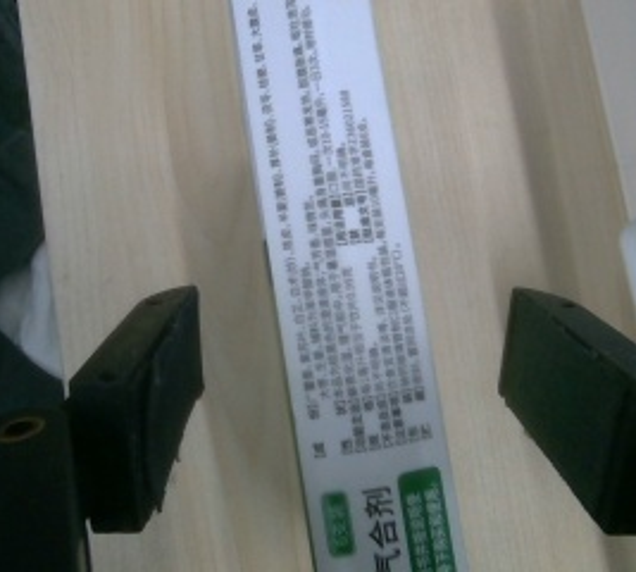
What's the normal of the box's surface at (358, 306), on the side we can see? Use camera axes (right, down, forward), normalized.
(0.04, -0.04, -1.00)
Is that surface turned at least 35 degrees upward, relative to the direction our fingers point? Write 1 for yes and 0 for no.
0
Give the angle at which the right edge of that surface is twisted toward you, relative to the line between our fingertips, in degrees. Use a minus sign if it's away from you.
0
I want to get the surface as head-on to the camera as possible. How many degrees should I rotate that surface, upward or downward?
0 degrees.
